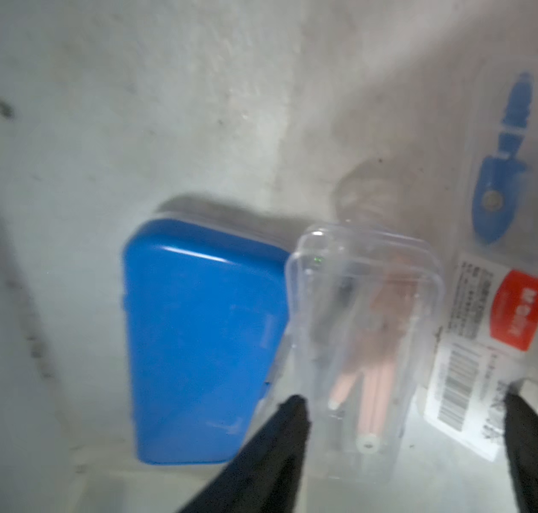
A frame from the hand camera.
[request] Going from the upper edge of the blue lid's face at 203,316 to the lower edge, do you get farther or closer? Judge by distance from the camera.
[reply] farther
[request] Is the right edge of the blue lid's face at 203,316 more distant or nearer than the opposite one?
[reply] nearer
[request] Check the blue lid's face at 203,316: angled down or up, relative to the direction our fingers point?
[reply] down
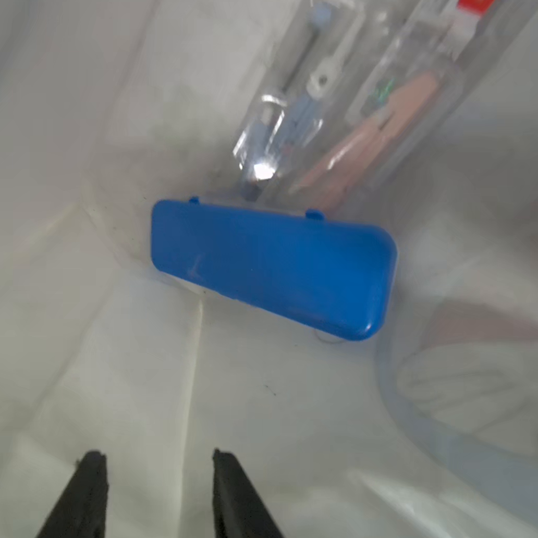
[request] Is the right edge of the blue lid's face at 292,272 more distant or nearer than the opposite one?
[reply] nearer
